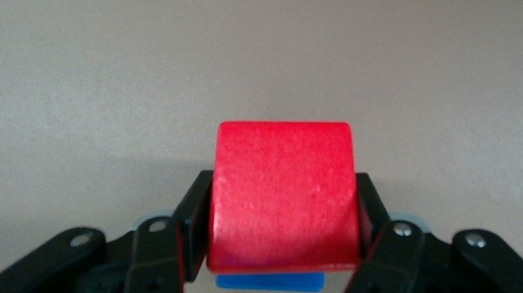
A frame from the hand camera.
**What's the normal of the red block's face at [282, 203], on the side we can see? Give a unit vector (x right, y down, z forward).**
(-0.03, -0.24, -0.97)

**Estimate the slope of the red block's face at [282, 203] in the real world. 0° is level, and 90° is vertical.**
9 degrees

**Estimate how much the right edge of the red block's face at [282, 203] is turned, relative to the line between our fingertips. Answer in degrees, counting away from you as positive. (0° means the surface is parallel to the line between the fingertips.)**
5

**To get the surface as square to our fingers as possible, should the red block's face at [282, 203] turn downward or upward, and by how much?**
turn it 34 degrees down

